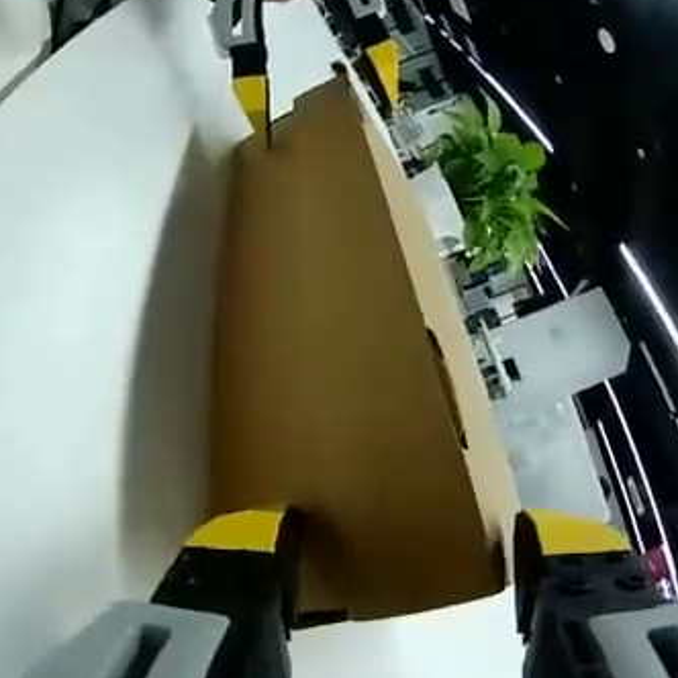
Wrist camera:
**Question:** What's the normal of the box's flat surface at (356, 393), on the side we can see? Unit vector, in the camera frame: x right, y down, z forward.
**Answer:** x=-0.53, y=-0.42, z=-0.74

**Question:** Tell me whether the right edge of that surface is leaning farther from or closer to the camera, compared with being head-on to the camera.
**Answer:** closer

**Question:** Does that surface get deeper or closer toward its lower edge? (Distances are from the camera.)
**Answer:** closer

